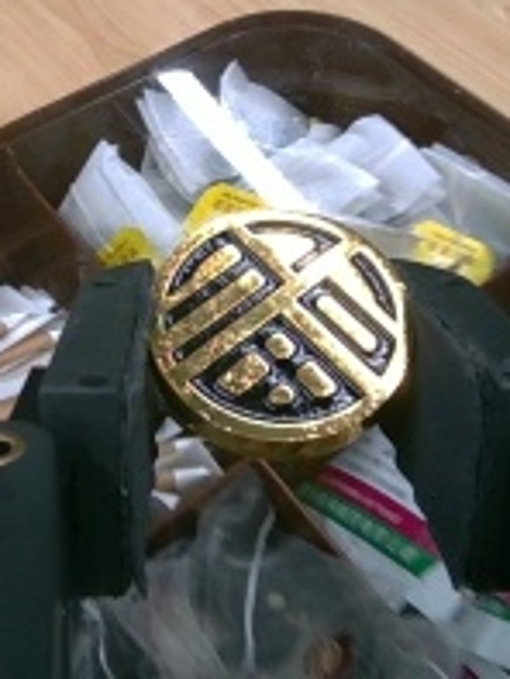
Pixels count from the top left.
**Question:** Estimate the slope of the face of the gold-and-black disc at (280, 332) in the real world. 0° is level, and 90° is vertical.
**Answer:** 5°.

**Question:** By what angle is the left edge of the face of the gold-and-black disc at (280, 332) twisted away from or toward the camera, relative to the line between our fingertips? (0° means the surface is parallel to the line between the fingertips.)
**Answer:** Away by 5°.

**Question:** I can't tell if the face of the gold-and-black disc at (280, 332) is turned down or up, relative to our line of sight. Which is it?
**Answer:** Up.

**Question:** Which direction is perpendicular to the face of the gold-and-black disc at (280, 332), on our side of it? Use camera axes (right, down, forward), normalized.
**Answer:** (-0.02, -0.46, -0.89)

